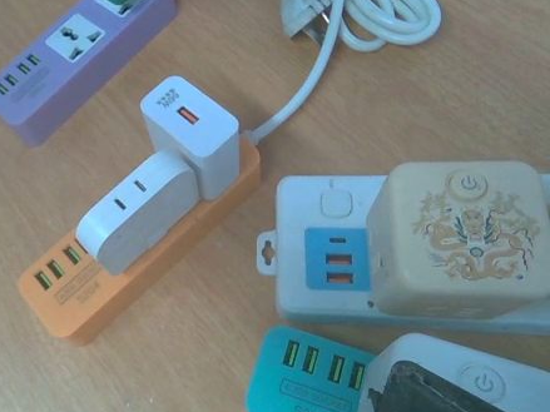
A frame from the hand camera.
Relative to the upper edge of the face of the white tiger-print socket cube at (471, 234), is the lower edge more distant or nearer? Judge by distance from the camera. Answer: nearer
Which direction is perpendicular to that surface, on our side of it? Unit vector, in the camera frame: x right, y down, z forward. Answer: [0.01, -0.37, -0.93]
